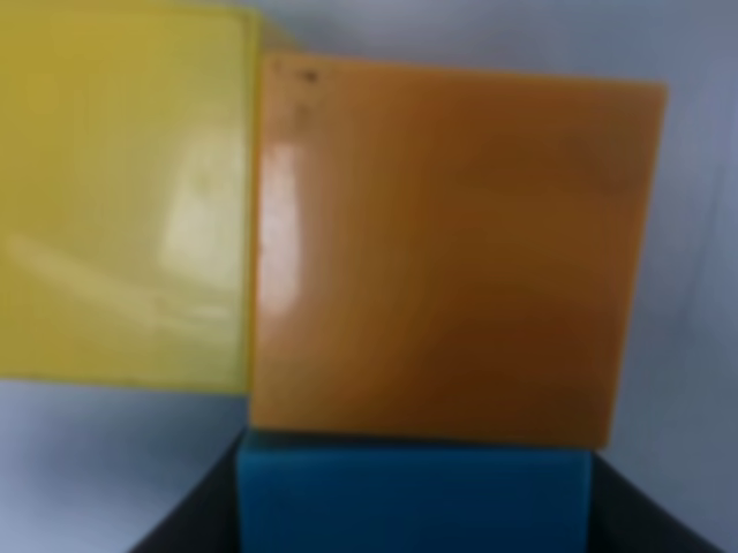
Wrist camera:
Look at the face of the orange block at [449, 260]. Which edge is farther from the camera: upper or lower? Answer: Lower.
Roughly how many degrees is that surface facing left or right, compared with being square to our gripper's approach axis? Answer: 1° left.
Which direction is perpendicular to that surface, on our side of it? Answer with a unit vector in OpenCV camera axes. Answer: x=-0.01, y=0.26, z=-0.97
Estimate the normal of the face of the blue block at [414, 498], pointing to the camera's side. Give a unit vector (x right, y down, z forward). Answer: x=0.00, y=0.25, z=-0.97
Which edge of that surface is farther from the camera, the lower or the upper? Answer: Lower.
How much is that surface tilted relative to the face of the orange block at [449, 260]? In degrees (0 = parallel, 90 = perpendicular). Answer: 1°.
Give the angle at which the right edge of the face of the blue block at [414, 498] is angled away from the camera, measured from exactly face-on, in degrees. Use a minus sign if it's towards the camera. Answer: 4
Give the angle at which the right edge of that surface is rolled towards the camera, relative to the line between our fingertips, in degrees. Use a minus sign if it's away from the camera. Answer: 1
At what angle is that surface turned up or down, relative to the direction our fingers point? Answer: 8° up.
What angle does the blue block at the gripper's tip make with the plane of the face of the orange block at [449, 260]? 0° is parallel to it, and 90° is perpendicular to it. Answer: 0°.
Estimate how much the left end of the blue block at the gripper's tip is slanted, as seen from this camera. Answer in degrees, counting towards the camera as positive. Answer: 3
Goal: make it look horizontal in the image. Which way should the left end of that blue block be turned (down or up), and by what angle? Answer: 0°.
